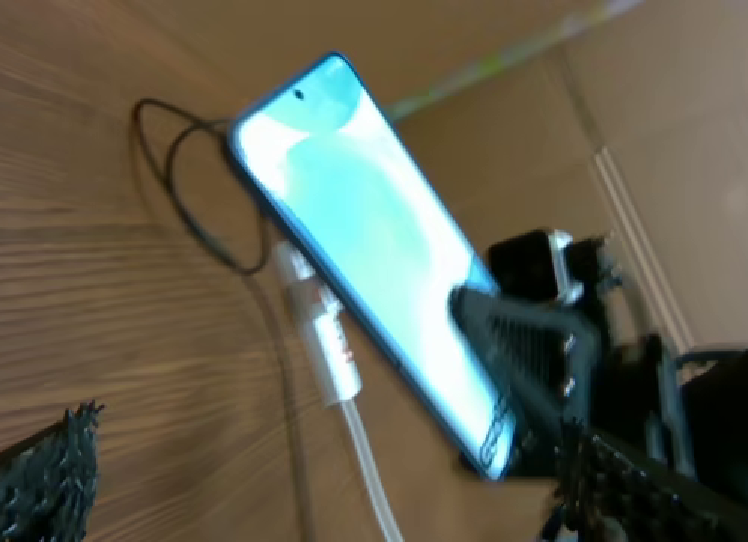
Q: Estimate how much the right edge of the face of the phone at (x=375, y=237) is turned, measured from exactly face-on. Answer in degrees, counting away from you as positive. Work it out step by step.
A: Normal (right, down, forward): (0.69, -0.23, -0.69)
Result: 46
